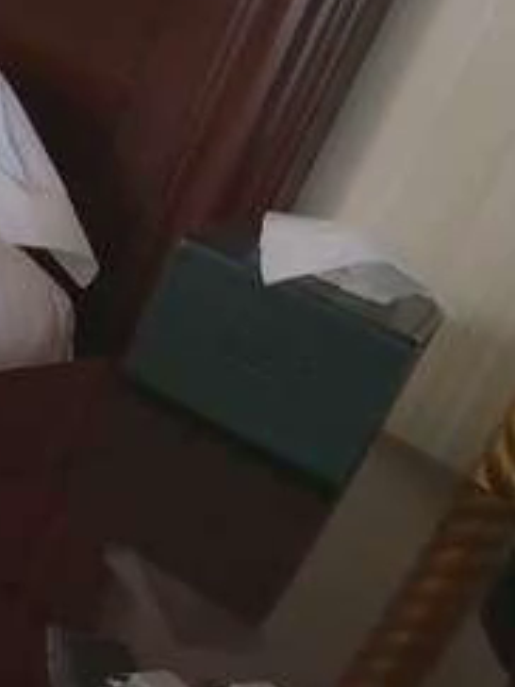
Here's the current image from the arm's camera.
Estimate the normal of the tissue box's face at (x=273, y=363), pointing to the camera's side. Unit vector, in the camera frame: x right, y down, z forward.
(-0.16, 0.24, -0.96)
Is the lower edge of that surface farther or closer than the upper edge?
Farther
